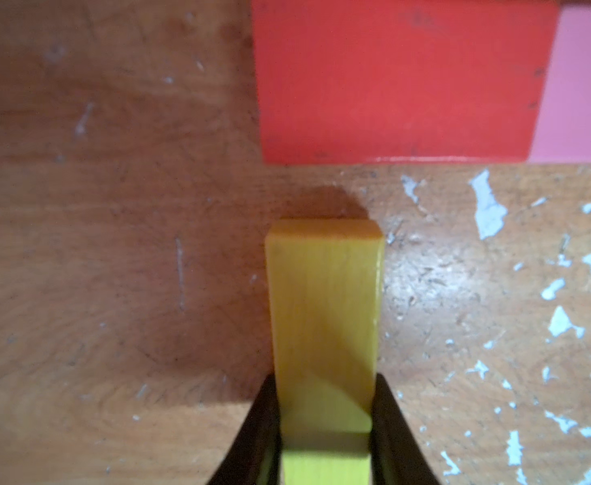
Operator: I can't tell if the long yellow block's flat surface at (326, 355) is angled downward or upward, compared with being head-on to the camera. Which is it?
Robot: down
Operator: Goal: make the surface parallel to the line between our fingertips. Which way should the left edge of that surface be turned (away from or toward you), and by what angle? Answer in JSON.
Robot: {"turn": "toward", "degrees": 2}
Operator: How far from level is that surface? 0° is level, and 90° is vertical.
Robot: 6°
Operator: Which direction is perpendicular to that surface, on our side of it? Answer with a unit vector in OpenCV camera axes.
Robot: (-0.14, 0.33, -0.93)
